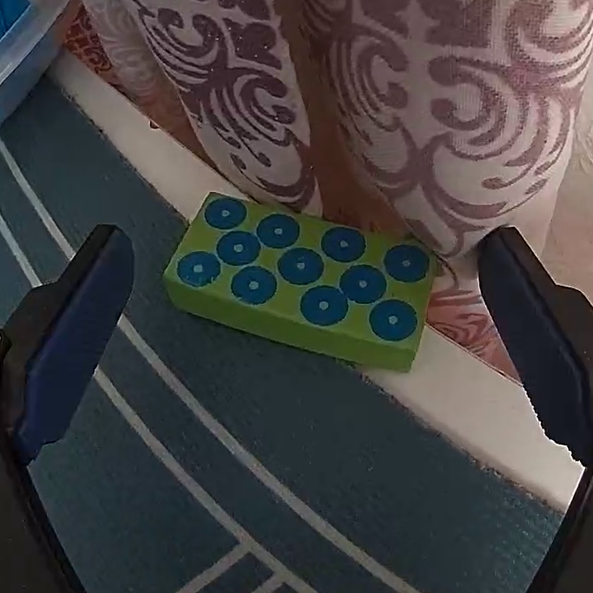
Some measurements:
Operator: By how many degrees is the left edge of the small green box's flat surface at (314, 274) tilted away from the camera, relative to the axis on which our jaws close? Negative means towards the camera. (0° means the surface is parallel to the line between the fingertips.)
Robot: 6
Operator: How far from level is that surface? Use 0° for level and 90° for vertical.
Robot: 3 degrees.
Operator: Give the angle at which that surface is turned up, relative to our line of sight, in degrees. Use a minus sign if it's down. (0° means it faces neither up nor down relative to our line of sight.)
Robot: 24
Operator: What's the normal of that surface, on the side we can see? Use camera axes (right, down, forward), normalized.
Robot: [-0.11, -0.36, -0.92]
